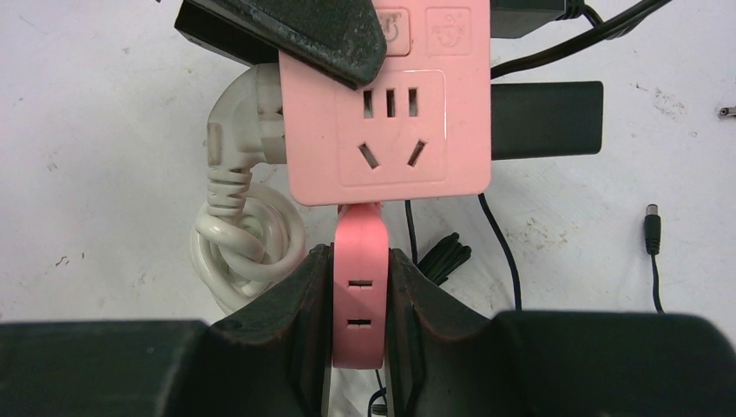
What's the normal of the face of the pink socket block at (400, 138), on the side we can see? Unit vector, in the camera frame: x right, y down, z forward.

(0.05, 0.18, -0.98)

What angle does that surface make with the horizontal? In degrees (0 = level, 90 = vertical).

32°.

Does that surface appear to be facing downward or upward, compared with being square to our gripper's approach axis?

Upward.

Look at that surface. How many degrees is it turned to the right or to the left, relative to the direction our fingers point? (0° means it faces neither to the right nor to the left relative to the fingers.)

To the right by 3°.

